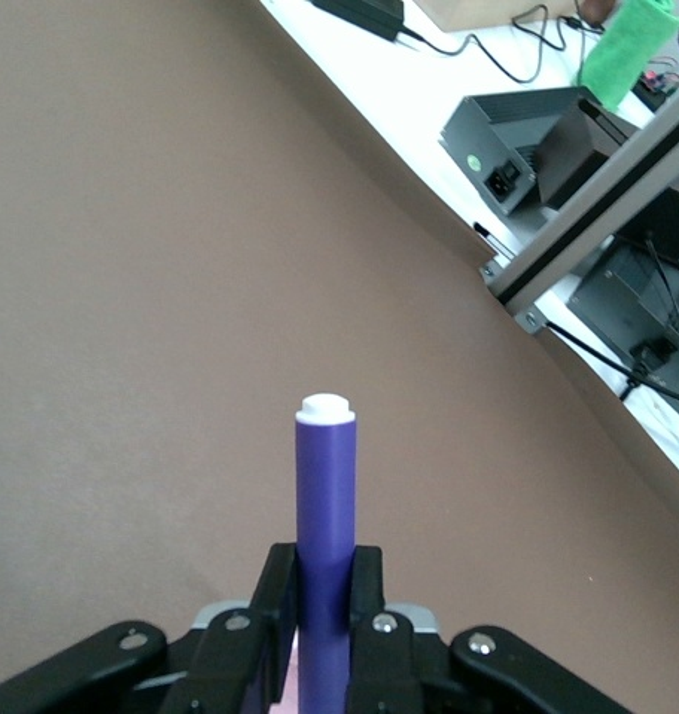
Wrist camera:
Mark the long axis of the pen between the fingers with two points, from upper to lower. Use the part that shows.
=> (323, 394) and (324, 713)
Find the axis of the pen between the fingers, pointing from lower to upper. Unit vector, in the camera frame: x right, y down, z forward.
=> (0.00, -1.00, -0.08)
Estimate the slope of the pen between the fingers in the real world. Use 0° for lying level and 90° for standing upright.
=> 33 degrees
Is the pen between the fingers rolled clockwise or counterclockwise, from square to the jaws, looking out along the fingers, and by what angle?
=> Clockwise by 1 degree
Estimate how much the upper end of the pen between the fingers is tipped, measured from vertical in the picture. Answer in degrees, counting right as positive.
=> 0
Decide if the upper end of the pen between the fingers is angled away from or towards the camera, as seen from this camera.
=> Towards
